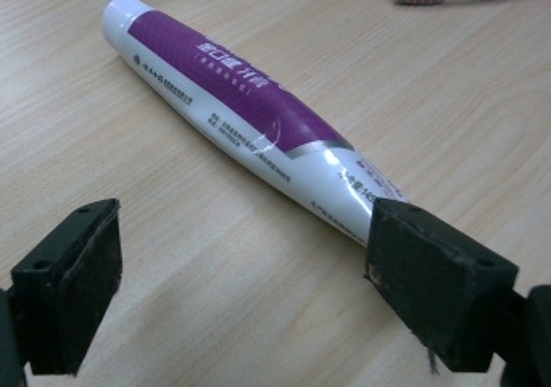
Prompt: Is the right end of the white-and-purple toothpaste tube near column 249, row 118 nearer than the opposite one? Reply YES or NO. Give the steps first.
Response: Ends: right column 384, row 223; left column 106, row 8
Axis, left to right (right, down, forward): (0.74, 0.63, -0.24)
Result: YES

